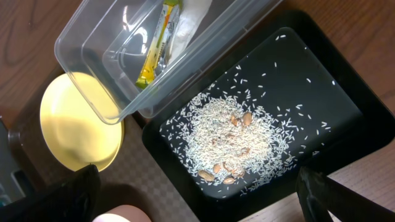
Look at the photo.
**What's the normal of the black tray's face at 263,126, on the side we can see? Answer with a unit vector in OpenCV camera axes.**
[-0.28, 0.14, -0.95]

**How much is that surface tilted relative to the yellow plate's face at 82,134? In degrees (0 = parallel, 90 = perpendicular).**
1 degree.

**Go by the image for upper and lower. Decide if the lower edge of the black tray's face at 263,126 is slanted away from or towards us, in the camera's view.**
Away.

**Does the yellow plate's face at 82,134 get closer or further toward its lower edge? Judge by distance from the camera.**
Further.

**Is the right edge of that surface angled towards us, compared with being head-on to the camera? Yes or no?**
Yes.

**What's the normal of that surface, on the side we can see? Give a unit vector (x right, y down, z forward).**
[-0.27, 0.14, -0.95]

